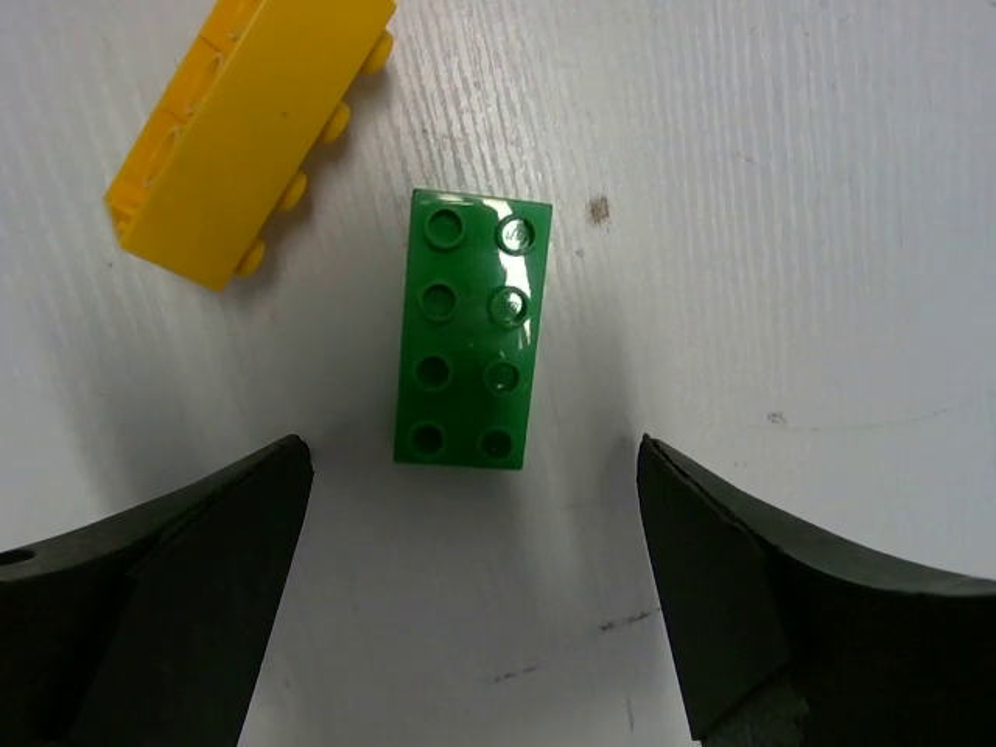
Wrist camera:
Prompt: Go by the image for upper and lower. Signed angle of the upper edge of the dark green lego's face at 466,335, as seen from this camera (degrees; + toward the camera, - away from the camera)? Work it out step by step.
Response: Normal (right, down, forward): x=0.08, y=0.19, z=-0.98
Result: 7

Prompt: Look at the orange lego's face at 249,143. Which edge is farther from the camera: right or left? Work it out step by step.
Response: Normal (right, down, forward): x=0.50, y=0.44, z=-0.75
Result: the right edge

